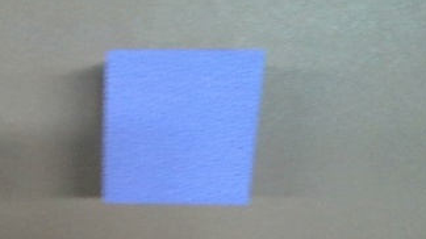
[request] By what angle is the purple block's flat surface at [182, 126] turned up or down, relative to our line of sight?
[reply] 3 degrees down
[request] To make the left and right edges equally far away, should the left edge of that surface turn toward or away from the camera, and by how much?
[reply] turn it 7 degrees away from the camera
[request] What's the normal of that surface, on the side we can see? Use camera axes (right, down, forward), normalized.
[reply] [0.18, 0.04, -0.98]
